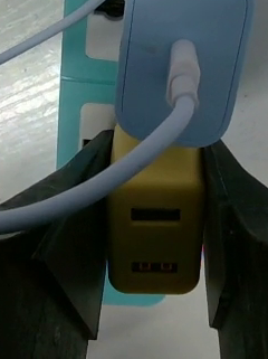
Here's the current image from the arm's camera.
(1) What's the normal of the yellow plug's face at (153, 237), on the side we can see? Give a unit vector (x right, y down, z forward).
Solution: x=-0.03, y=0.54, z=-0.84
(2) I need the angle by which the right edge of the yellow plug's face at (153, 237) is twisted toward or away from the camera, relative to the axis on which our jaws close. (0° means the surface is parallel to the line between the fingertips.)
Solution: 4° away
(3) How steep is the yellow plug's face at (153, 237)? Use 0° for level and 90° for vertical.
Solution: 4°
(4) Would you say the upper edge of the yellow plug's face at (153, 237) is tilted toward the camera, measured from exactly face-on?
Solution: yes
